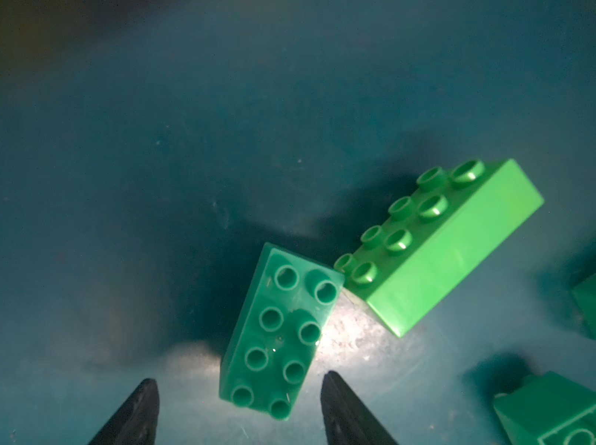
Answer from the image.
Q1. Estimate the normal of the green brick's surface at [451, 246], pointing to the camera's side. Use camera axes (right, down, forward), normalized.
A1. x=0.29, y=0.10, z=-0.95

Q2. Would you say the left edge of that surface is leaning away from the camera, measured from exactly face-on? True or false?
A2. False.

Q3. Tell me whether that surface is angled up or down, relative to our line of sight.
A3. Down.

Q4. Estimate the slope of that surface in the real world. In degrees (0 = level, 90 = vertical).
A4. 2°.

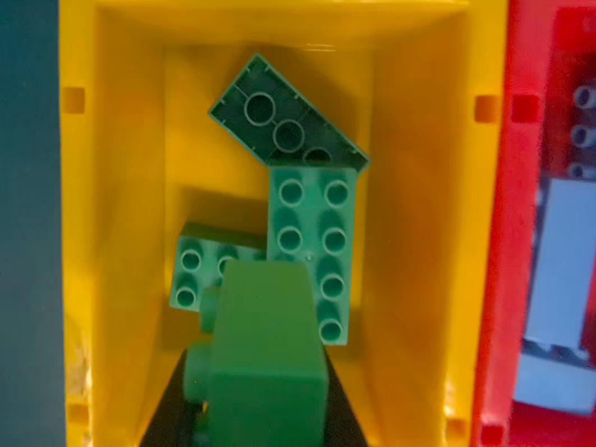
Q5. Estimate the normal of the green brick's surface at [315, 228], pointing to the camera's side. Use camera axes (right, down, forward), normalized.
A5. x=0.02, y=0.32, z=-0.95

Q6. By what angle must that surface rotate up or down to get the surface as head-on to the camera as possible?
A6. Turn it up by 19°.

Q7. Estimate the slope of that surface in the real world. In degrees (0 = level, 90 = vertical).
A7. 4°.

